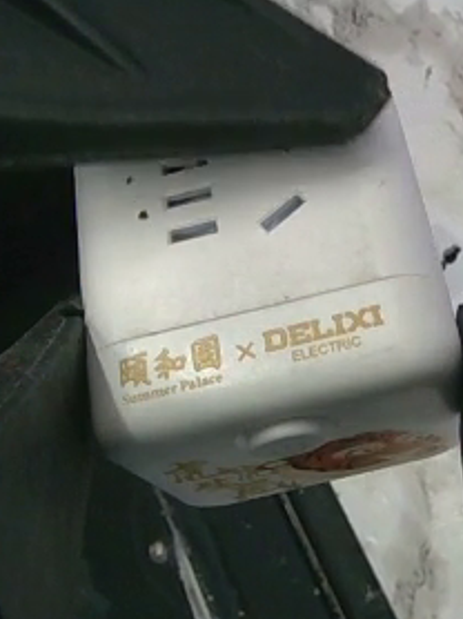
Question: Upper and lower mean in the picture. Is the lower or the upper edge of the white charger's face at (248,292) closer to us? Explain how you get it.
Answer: Normal (right, down, forward): (-0.23, -0.34, -0.91)
Result: lower

